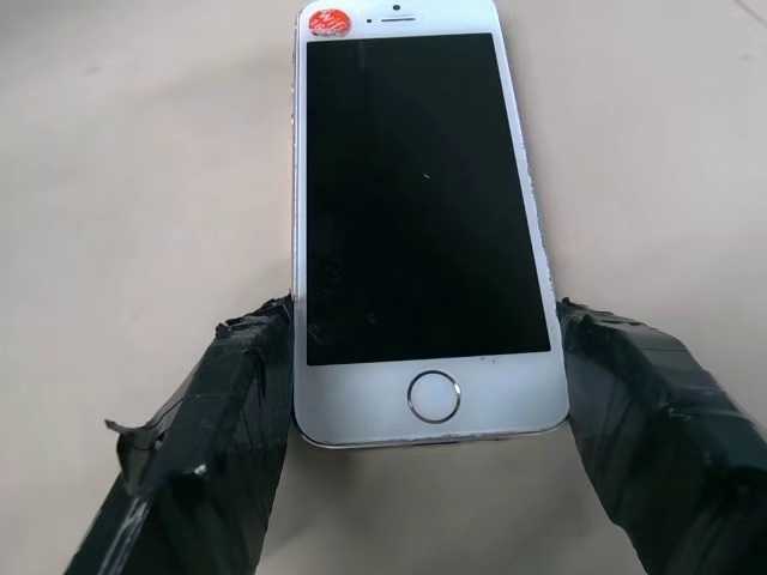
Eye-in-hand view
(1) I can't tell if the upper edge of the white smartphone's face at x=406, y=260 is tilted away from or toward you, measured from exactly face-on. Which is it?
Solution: Away.
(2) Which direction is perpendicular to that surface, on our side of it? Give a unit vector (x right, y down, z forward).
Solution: [0.01, -0.35, -0.94]
